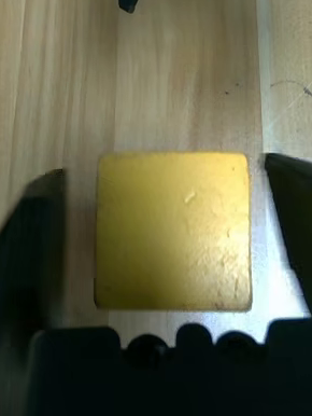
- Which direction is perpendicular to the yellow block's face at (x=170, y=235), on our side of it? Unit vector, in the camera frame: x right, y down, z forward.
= (0.00, -0.08, -1.00)
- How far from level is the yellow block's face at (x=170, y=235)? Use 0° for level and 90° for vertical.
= 2°
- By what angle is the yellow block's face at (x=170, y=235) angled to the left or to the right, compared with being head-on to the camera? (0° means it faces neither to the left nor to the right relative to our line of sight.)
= 2° to the right
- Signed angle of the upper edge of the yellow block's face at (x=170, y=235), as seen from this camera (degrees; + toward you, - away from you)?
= -1
